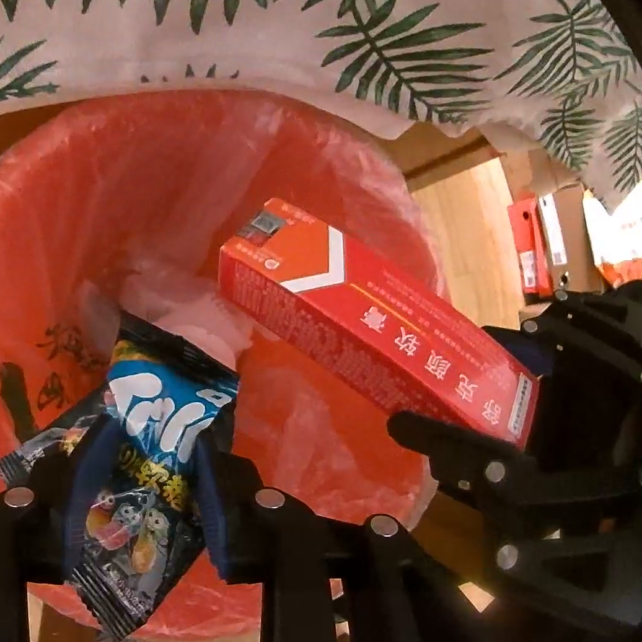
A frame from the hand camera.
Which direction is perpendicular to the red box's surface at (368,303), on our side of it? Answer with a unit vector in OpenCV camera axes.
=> x=0.25, y=-0.54, z=-0.80
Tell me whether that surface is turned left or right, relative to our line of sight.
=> Right.
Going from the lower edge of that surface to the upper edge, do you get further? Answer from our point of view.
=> Yes.
